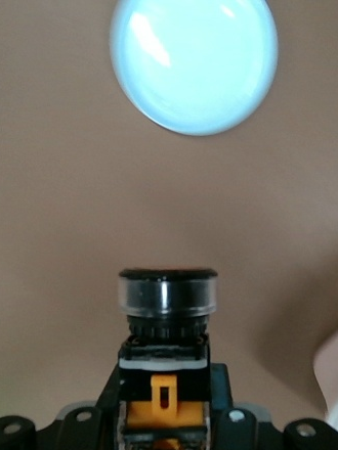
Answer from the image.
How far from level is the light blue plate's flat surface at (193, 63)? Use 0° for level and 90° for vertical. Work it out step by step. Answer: Normal (right, down, forward): (-0.02, 0.26, -0.96)
Up: (-0.01, 0.27, -0.96)
Result: 1 degree
